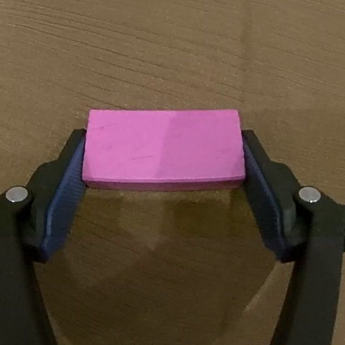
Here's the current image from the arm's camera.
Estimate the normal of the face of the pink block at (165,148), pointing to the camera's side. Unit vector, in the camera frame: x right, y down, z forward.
[0.04, -0.24, -0.97]
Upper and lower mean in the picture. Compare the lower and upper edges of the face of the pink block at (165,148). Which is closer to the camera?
lower
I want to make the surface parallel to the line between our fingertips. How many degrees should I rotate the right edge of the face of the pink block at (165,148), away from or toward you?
turn it toward me by 1 deg
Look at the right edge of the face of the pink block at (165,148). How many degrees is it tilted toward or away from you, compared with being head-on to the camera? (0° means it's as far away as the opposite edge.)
away by 1 deg
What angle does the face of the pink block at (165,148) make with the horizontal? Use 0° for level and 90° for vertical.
1 deg
